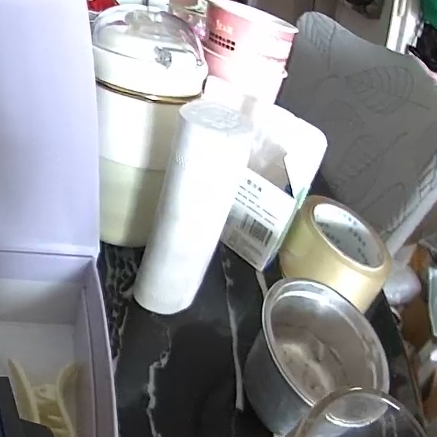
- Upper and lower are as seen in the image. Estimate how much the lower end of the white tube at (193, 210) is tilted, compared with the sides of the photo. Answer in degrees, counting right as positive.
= -18
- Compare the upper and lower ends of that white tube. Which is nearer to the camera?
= The upper end.
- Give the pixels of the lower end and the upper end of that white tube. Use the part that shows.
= (154, 313) and (223, 105)
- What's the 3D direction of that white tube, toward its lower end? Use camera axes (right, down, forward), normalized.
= (-0.33, 0.79, 0.51)
